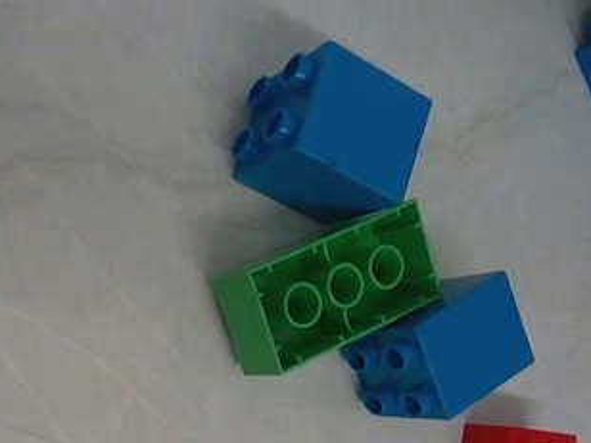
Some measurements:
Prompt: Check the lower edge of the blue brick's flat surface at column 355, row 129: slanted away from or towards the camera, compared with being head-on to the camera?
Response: towards

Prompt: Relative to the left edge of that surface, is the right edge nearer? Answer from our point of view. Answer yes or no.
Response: no

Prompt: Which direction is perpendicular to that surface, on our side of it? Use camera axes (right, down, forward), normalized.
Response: (0.58, -0.16, -0.80)

